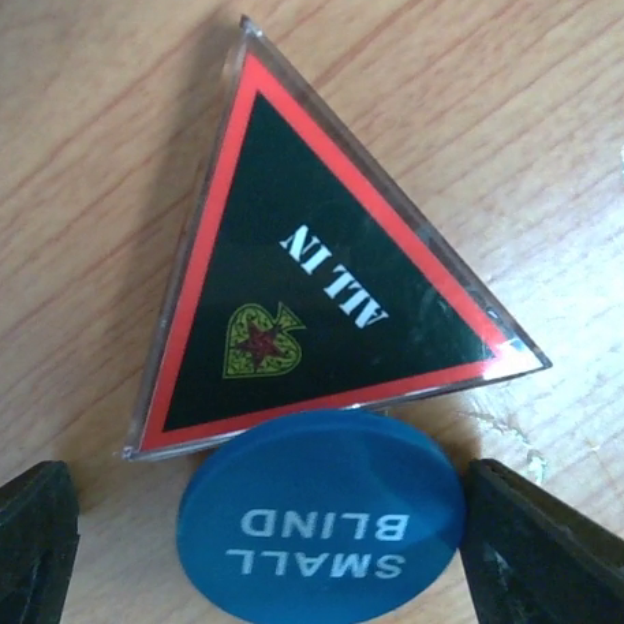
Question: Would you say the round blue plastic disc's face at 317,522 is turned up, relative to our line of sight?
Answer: no

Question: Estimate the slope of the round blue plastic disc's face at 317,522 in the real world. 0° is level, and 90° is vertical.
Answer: 8 deg

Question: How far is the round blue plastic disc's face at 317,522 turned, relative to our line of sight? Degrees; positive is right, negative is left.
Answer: 9

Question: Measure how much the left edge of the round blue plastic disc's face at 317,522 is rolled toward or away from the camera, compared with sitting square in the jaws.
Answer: 2 deg toward

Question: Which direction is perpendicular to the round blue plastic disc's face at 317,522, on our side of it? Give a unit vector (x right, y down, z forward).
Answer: [0.12, 0.39, -0.91]

